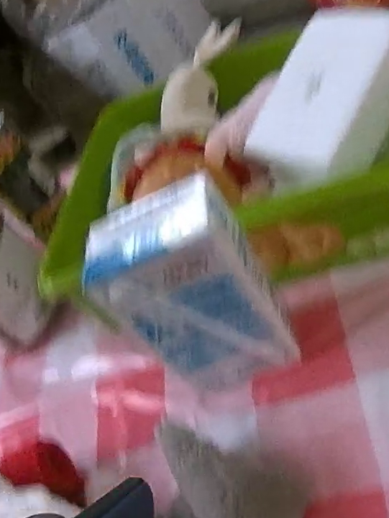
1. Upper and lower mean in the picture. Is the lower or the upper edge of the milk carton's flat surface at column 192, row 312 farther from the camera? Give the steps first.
Normal (right, down, forward): (0.06, 0.66, -0.74)
Result: Lower.
